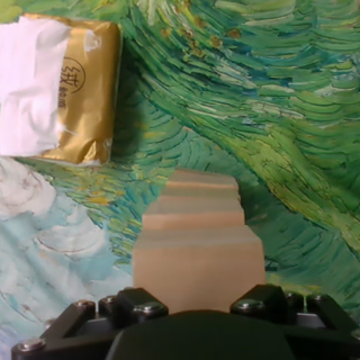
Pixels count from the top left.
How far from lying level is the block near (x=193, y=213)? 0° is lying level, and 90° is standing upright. 4 degrees
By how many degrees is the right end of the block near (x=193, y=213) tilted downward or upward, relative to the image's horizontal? 1 degree up
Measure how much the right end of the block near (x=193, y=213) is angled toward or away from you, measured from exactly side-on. 5 degrees toward
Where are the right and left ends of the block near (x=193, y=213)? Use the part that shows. (x=244, y=212) and (x=142, y=214)
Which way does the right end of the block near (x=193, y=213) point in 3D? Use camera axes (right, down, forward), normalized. [0.99, -0.03, -0.11]
